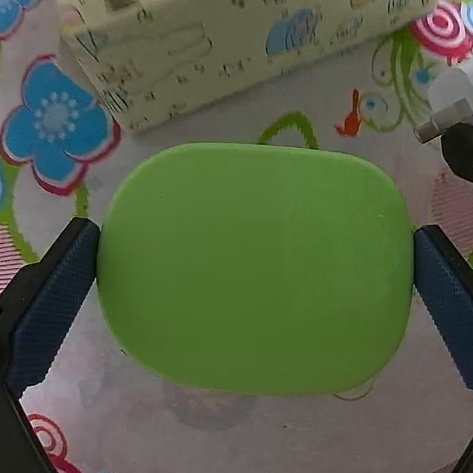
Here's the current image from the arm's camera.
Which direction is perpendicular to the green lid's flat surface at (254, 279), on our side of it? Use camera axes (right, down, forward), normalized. [-0.03, -0.03, -1.00]
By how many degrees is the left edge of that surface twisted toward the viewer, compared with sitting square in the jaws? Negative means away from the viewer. 0
